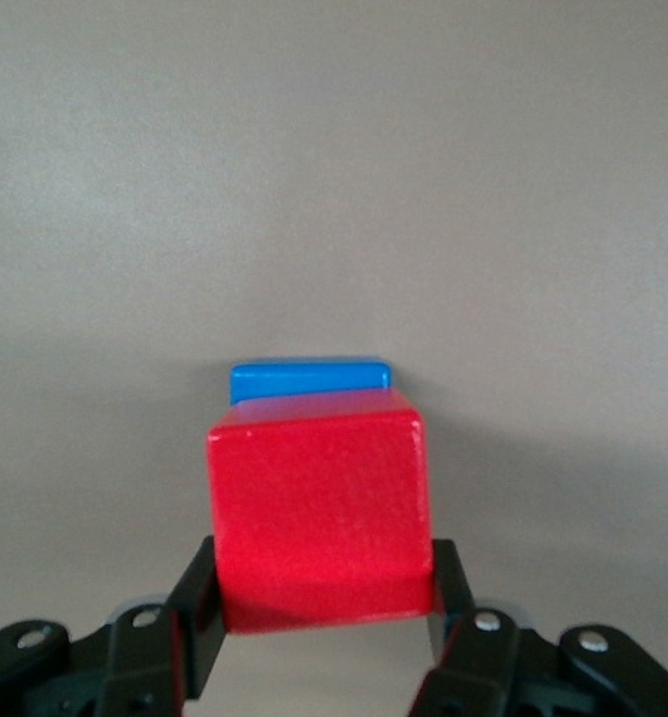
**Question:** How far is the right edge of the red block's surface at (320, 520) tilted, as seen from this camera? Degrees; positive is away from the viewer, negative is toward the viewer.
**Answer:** -1

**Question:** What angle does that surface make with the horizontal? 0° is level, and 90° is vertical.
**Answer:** 2 deg

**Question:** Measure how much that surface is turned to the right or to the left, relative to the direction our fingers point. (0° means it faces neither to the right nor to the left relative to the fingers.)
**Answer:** right by 3 deg

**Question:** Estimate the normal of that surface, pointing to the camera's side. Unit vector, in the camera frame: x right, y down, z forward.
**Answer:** (0.00, 0.04, -1.00)

